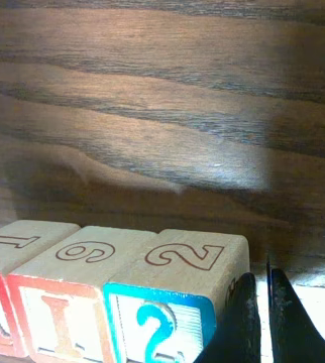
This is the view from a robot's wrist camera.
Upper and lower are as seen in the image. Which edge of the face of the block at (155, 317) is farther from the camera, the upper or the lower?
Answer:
Lower
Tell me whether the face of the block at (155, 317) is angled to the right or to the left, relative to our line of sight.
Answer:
Left
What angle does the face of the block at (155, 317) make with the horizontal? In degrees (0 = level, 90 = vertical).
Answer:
3 deg
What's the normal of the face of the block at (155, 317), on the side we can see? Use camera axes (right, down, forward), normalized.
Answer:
[-0.45, 0.27, -0.85]
